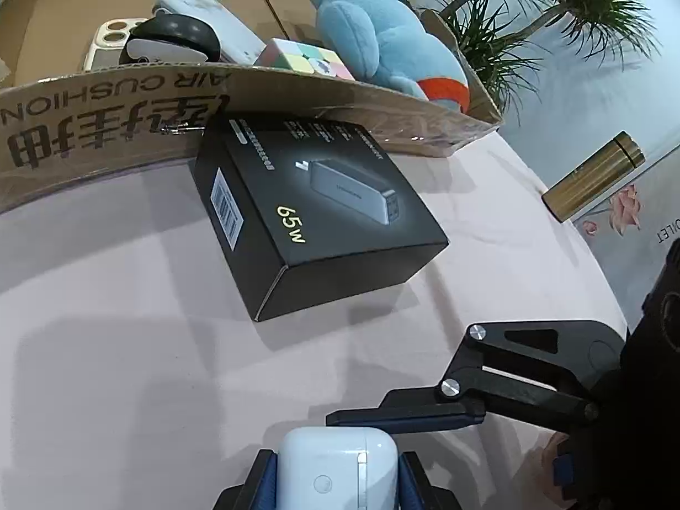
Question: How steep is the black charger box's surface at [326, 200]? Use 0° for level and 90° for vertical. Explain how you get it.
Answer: Normal (right, down, forward): [0.43, -0.58, -0.69]
Up: [0.45, -0.57, -0.68]
Result: 1 degree.

